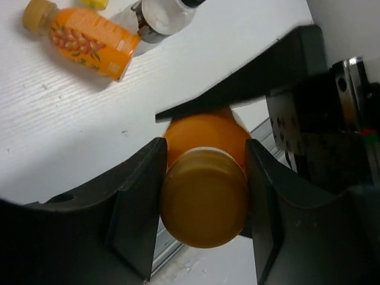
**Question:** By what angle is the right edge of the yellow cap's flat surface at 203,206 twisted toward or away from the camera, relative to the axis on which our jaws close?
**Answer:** Away from the camera by 3°

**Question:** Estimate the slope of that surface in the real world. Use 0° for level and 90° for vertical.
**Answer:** 36°

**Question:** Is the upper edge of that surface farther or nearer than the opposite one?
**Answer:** Nearer

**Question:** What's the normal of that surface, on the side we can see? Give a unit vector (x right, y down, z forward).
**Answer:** (-0.04, 0.14, -0.99)

